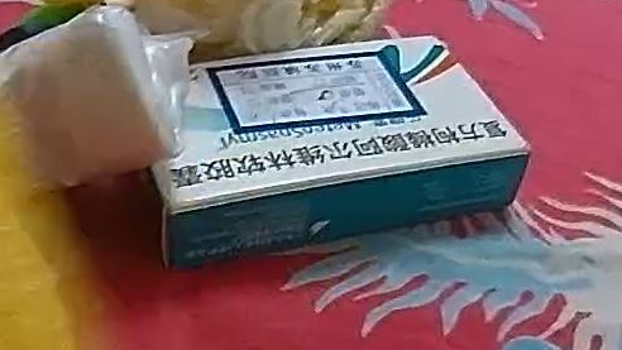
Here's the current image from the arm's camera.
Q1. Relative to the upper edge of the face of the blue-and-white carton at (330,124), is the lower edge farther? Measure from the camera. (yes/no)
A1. No

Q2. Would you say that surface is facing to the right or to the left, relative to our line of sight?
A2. Right

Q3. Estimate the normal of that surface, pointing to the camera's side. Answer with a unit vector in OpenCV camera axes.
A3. [0.11, -0.74, -0.66]

